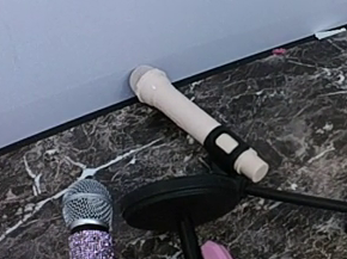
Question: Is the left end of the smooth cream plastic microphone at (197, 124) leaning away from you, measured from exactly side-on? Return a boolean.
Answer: true

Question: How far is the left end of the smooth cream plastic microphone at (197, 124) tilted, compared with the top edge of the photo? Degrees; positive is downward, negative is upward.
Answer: -40

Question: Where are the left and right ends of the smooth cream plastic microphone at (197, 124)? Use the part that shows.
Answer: (133, 70) and (263, 177)

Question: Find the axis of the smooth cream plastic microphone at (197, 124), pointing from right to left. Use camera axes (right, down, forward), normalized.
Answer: (-0.59, -0.52, 0.62)

